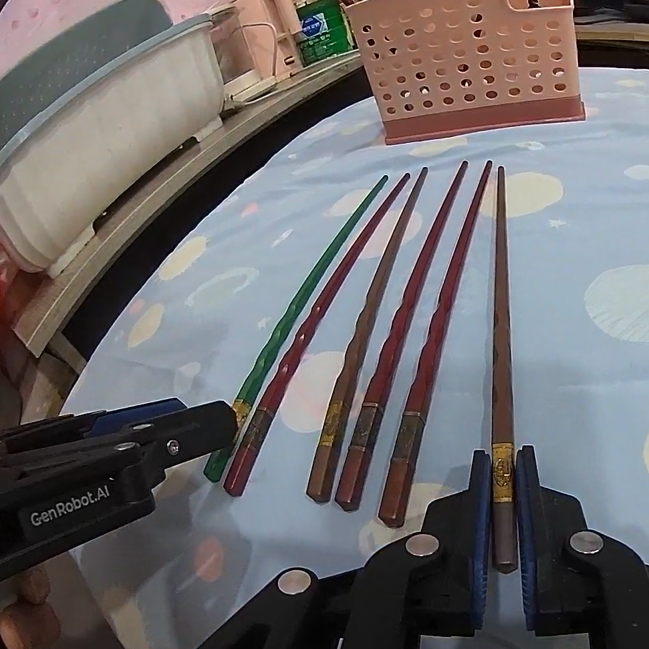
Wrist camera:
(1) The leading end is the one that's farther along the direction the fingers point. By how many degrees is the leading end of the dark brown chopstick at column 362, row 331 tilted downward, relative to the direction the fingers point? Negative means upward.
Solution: -37
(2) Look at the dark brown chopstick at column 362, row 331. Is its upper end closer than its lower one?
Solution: No.
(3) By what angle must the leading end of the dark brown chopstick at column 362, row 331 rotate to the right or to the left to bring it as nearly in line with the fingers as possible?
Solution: Turn it 2 deg to the left.
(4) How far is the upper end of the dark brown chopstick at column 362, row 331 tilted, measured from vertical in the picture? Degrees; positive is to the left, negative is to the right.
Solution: -18
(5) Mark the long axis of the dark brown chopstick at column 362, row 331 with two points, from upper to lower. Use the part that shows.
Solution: column 426, row 167 and column 316, row 501
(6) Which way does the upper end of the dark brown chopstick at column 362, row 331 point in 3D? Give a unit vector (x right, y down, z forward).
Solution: x=0.30, y=-0.72, z=0.62
